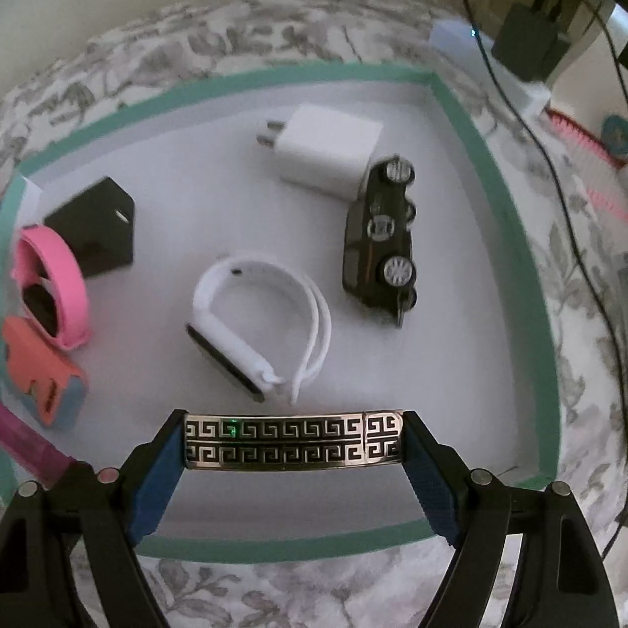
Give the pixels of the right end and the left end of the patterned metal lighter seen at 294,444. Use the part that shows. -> 404,436 and 183,443
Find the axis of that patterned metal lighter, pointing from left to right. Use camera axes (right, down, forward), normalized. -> (0.99, -0.01, 0.12)
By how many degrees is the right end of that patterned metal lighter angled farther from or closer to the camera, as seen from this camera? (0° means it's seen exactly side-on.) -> Farther by 3 degrees
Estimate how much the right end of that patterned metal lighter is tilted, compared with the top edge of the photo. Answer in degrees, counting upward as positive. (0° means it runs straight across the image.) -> 2
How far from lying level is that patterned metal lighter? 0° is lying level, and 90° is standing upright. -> 6 degrees
